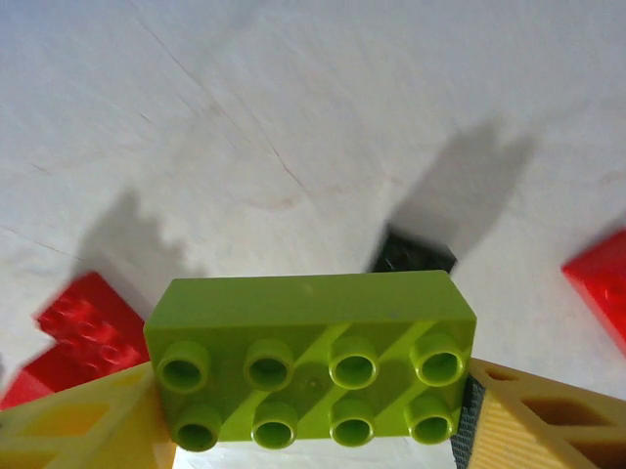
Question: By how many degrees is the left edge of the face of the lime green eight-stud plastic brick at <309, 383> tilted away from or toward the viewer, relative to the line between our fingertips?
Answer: 2° toward the viewer.

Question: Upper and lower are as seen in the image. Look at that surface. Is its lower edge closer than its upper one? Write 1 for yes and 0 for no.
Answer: 0

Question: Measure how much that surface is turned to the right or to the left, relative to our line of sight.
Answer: 2° to the right.

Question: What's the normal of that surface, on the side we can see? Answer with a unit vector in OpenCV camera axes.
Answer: [0.04, 0.35, -0.94]

